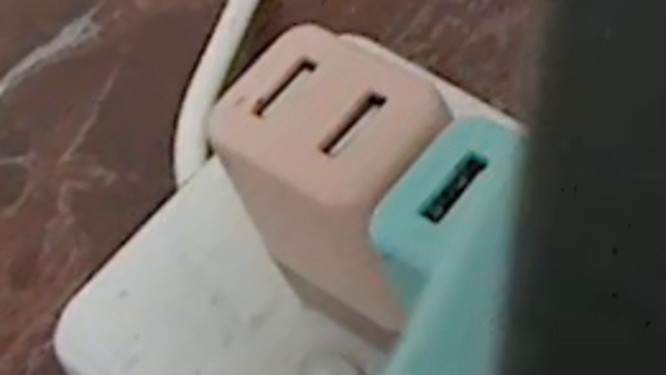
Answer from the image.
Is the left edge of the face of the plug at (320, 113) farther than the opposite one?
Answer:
Yes.
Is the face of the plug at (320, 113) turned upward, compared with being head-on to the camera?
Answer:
Yes.
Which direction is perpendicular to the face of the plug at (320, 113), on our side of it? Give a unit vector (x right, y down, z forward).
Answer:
(-0.37, -0.60, -0.71)
